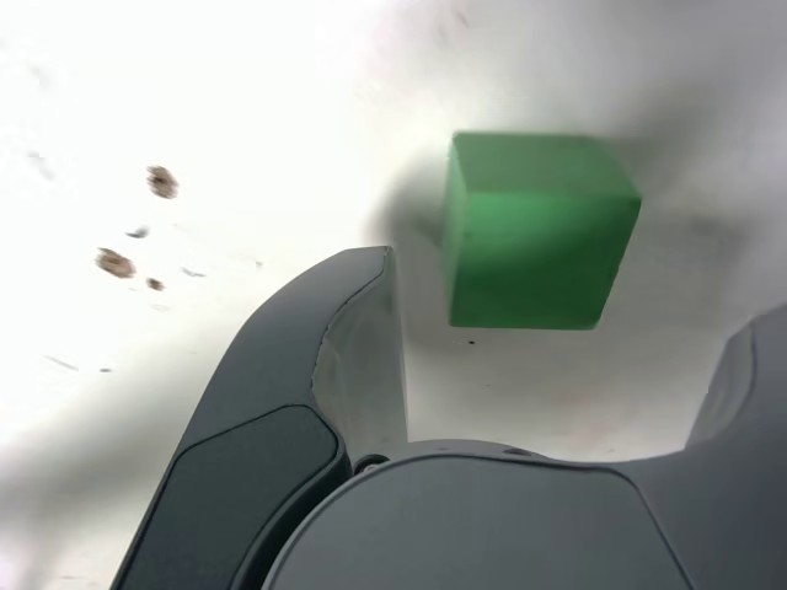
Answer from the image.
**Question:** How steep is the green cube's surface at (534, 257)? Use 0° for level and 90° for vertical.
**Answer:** 4°

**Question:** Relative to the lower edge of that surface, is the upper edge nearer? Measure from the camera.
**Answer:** yep

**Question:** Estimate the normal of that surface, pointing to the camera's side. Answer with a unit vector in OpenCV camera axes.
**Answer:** [0.01, 0.57, -0.82]

